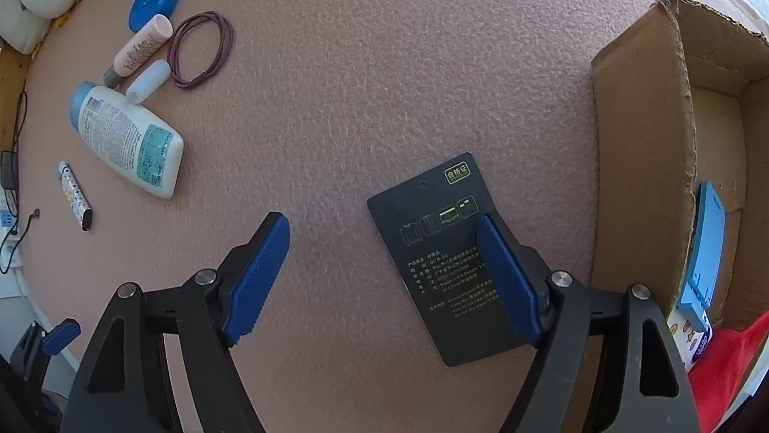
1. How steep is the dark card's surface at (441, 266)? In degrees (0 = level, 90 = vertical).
1°
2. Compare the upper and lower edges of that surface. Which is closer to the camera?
the upper edge
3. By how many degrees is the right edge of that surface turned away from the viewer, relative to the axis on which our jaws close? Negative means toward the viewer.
-8
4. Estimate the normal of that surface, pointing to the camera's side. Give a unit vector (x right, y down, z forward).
(-0.13, 0.14, -0.98)
